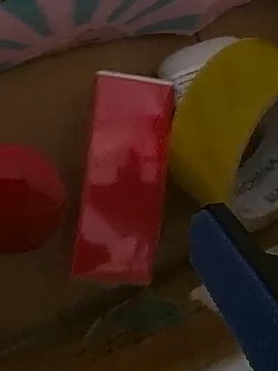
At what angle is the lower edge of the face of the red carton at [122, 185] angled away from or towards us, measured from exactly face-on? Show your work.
Normal (right, down, forward): [0.30, -0.04, -0.95]
Result: 2° towards
